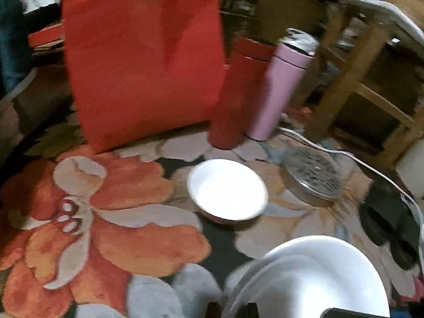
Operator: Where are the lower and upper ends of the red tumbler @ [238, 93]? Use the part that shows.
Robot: [221, 149] and [257, 39]
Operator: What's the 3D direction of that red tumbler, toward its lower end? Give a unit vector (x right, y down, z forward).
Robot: x=-0.17, y=0.71, z=0.68
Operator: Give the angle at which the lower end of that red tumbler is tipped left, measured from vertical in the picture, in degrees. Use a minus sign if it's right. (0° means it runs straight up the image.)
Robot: 18
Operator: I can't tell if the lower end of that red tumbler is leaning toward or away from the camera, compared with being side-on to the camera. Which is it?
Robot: Away.
